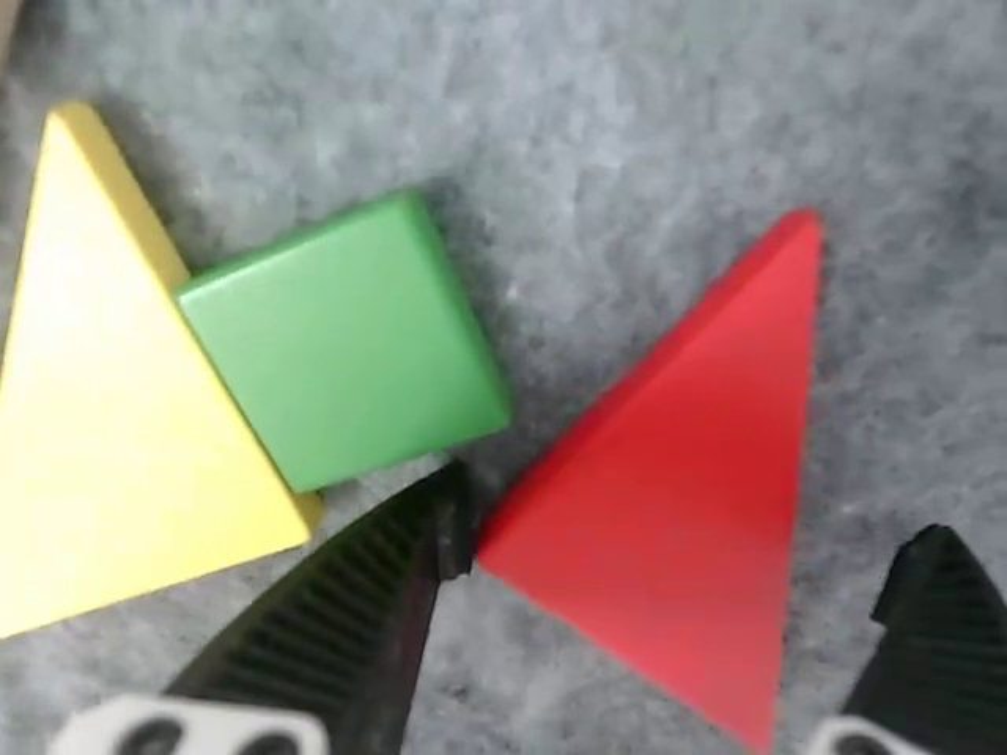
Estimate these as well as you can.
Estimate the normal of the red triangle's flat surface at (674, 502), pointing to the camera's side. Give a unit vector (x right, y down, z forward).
(0.01, 0.44, -0.90)
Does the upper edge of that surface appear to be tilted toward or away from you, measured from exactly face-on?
toward
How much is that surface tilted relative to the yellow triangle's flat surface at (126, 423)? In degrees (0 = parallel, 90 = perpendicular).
2 degrees
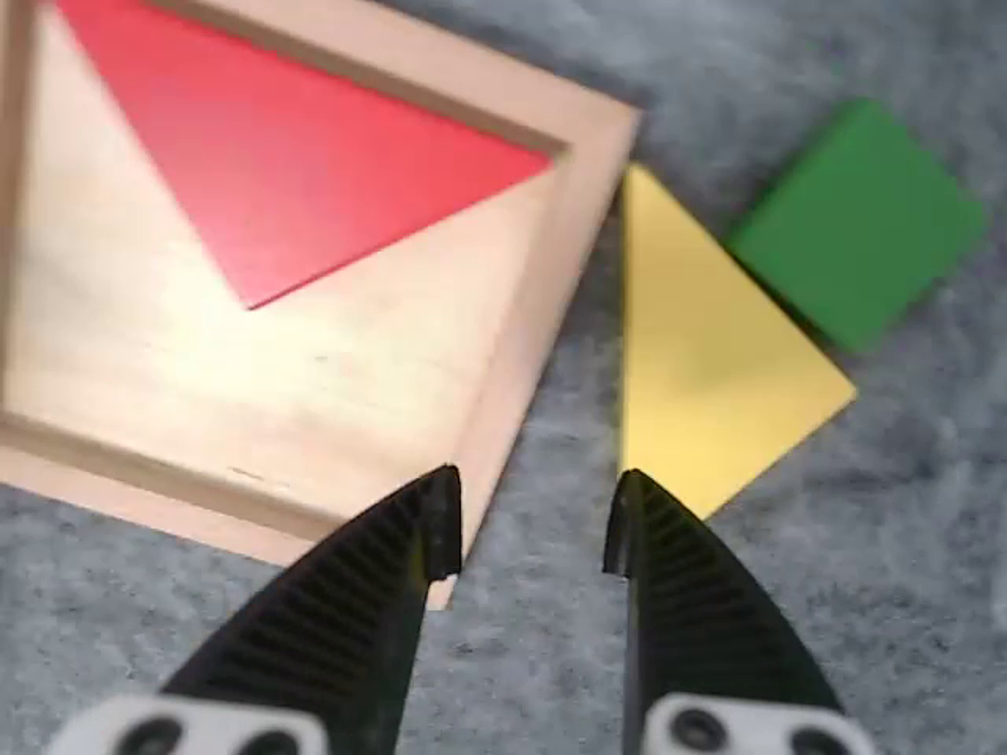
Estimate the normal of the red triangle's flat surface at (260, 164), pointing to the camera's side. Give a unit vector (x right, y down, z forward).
(-0.07, 0.34, -0.94)
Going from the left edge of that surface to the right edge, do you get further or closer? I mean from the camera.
closer
